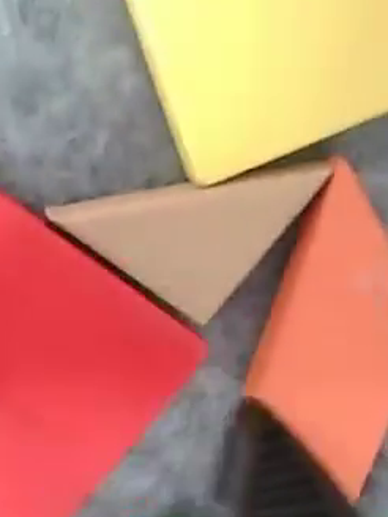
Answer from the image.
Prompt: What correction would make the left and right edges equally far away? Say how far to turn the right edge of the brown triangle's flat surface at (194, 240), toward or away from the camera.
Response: turn it toward the camera by 15°

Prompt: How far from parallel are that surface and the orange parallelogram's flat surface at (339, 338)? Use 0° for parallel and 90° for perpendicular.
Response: 14°

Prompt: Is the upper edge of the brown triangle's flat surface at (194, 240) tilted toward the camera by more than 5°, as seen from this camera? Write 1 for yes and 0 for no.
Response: 1

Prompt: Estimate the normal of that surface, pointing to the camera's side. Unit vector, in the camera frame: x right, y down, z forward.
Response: x=0.24, y=0.44, z=-0.87

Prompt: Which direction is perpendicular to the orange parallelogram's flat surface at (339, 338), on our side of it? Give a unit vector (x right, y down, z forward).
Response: x=0.25, y=0.21, z=-0.95

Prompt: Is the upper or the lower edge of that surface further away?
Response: the lower edge

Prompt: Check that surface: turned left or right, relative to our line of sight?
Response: right

